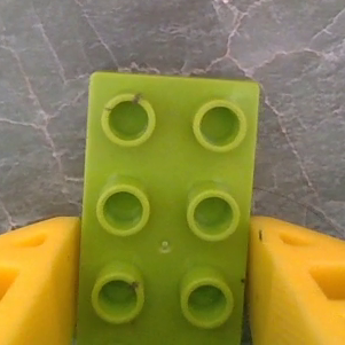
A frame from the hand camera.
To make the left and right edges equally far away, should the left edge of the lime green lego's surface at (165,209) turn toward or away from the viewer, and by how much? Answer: 0 degrees.
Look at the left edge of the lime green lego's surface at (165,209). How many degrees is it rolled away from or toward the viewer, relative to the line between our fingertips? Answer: 1 degree toward the viewer.
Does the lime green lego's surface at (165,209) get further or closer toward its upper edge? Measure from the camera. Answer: Closer.
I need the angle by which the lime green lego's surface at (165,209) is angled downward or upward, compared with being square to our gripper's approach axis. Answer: 25 degrees upward.
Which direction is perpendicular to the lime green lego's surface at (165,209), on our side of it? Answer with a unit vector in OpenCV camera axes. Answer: x=0.02, y=0.23, z=-0.97
